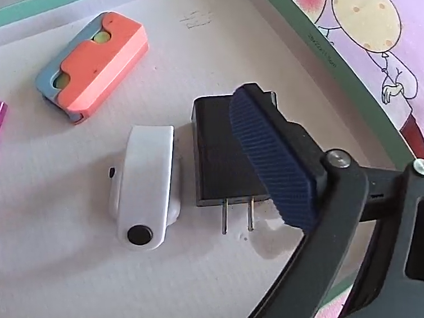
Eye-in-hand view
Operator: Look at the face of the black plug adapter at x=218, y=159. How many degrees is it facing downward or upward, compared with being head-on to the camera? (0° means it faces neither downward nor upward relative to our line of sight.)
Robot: 11° up
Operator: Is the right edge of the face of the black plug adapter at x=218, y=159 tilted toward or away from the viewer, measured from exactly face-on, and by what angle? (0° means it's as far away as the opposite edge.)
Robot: 6° away
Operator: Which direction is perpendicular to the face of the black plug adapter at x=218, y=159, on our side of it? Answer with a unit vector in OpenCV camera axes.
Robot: x=0.09, y=-0.18, z=-0.98
